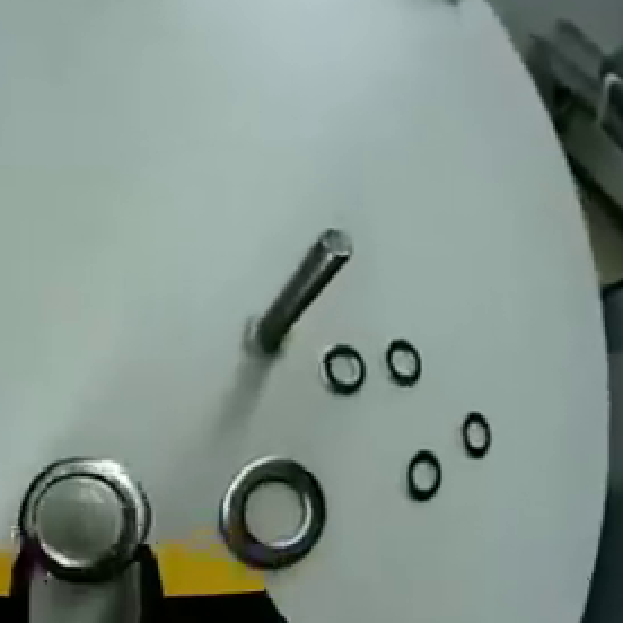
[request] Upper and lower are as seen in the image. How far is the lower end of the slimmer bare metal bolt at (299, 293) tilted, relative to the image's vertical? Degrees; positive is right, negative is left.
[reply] -38
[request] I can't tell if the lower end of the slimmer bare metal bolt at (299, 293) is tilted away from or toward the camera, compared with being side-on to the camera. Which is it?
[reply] away
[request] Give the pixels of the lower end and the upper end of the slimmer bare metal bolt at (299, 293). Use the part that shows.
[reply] (252, 351) and (343, 233)
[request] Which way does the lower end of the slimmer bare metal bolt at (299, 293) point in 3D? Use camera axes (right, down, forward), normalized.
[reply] x=-0.41, y=0.44, z=0.80
